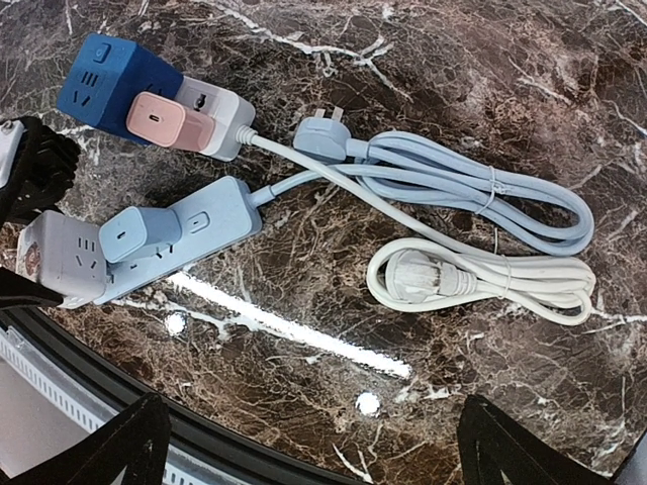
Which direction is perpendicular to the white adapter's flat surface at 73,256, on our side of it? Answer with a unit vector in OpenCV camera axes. (0.92, -0.31, -0.24)
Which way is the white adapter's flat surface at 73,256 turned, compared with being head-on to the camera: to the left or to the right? Right
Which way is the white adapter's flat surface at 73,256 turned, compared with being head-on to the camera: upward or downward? Up
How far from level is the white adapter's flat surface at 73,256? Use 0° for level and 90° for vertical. 86°
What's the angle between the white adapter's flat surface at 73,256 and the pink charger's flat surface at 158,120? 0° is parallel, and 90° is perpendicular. 85°
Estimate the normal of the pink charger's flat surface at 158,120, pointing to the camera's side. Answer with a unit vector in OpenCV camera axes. (-0.11, 0.17, -0.98)
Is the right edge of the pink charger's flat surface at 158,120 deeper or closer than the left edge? Closer
